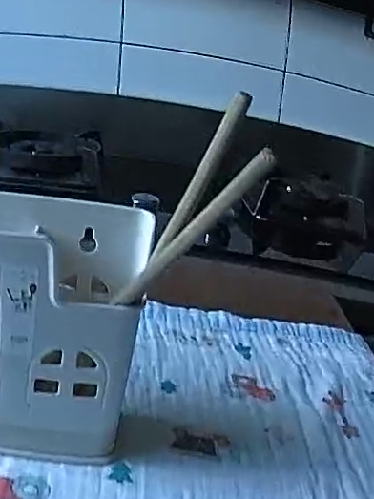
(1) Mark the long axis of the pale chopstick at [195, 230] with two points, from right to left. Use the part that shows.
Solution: [272, 152] and [115, 306]
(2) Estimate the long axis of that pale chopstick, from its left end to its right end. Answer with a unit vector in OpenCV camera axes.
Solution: [0.59, -0.55, -0.59]
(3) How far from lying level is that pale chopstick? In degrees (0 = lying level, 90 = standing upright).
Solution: 54°
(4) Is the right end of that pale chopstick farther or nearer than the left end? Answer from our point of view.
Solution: Nearer
